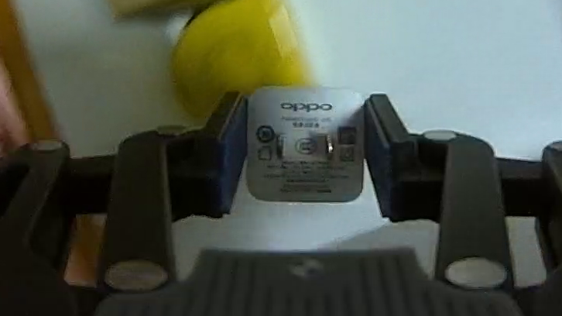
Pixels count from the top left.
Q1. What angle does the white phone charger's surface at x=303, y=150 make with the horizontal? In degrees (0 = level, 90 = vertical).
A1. 12 deg

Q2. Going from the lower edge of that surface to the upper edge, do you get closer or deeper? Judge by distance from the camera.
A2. closer

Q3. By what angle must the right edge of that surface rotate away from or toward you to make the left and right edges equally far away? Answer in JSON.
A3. {"turn": "away", "degrees": 2}

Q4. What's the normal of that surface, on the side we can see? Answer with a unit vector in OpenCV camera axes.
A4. (-0.07, 0.42, -0.91)

